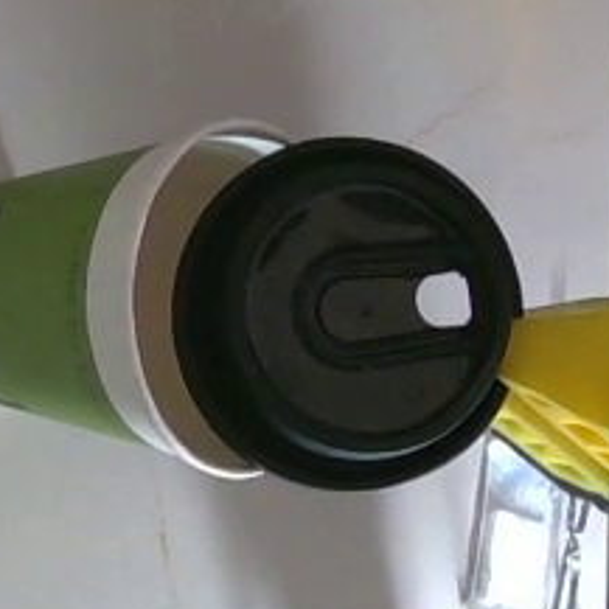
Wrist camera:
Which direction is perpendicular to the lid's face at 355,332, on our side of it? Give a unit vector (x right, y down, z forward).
x=0.34, y=-0.13, z=-0.93
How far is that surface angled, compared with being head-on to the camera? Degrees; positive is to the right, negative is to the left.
23
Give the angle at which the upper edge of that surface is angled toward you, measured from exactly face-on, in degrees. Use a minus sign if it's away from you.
-6
